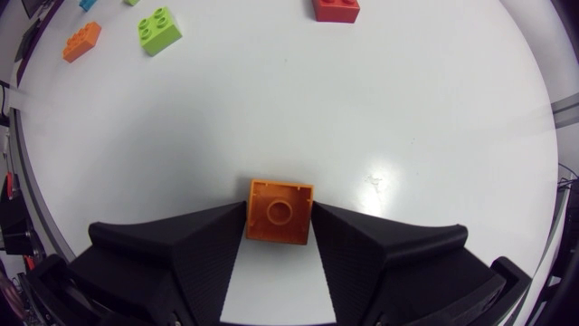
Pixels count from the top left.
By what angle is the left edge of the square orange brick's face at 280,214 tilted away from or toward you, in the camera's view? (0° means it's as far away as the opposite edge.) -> Away by 3 deg.
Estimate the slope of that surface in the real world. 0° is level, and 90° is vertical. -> 3 deg.
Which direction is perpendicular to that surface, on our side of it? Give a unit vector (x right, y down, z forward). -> (0.00, 0.00, -1.00)
